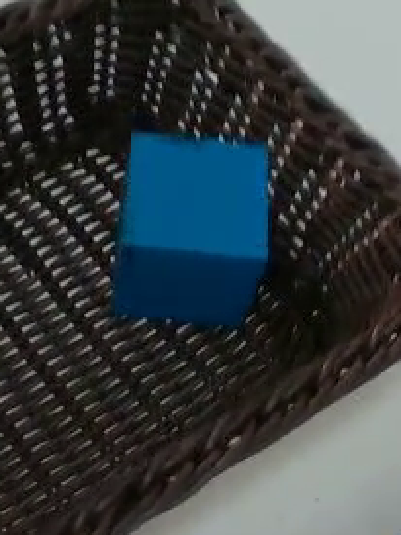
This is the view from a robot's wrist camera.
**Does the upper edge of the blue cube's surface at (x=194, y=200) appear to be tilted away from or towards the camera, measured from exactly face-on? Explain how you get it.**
Normal (right, down, forward): (0.05, -0.51, -0.86)
Result: Away from the camera

